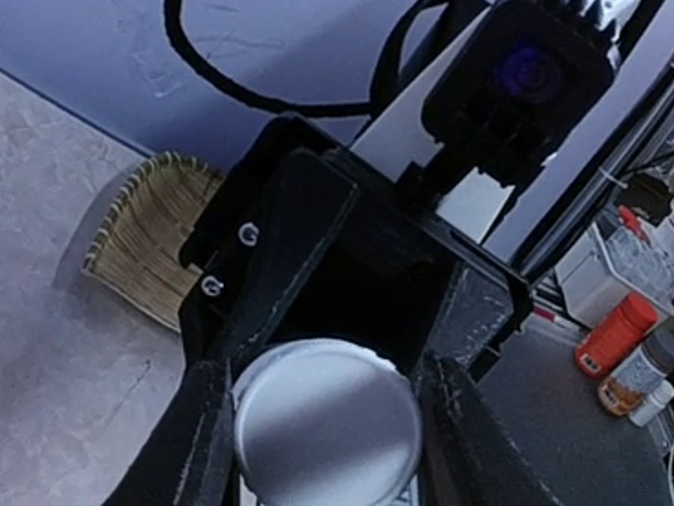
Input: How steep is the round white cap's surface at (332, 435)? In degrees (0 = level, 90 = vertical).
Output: 54 degrees
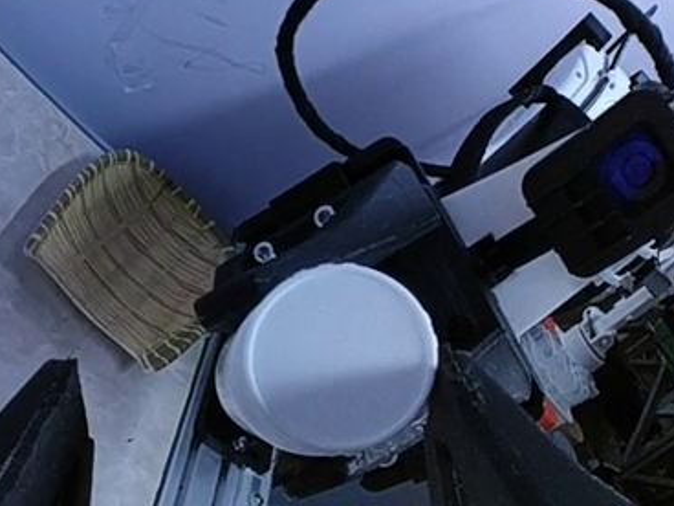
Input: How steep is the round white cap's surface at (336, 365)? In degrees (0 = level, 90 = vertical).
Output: 54 degrees
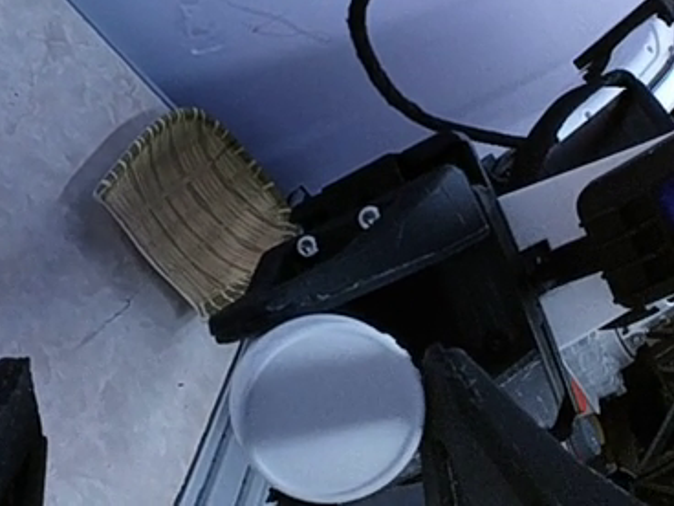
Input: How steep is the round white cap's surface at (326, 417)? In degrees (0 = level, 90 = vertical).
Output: 60 degrees
